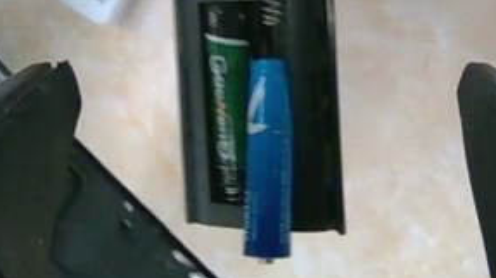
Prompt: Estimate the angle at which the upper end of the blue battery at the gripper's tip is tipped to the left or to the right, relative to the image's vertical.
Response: to the right by 1 degree

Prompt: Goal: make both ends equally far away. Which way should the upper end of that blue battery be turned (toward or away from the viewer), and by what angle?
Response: turn it away from the viewer by 3 degrees

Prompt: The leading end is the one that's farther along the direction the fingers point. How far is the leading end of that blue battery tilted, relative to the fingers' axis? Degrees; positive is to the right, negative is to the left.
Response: 1

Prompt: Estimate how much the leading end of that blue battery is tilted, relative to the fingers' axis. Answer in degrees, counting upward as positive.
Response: 29

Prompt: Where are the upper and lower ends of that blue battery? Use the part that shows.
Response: (271, 59) and (266, 259)

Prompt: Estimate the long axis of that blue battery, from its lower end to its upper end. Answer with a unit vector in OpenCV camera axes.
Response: x=0.02, y=-1.00, z=-0.03

